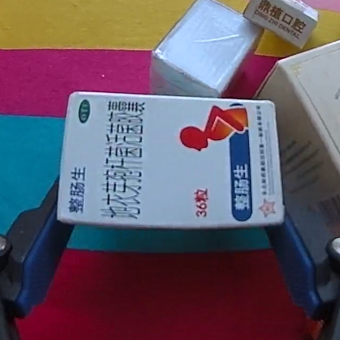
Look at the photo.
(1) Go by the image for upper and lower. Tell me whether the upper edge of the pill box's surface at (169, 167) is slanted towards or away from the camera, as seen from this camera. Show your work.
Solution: Normal (right, down, forward): (0.07, -0.18, -0.98)
Result: away
